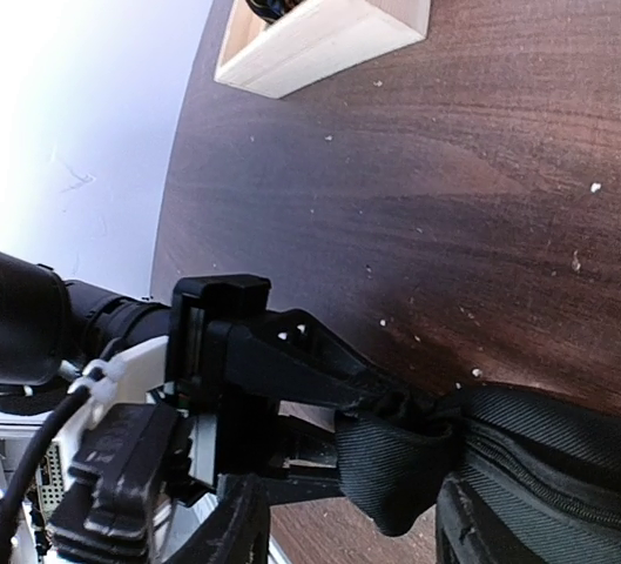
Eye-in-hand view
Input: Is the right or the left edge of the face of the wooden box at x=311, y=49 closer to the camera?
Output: right
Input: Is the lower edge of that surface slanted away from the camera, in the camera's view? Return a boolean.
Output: true
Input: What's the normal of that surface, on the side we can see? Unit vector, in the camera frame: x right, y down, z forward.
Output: x=-0.14, y=0.99, z=0.09
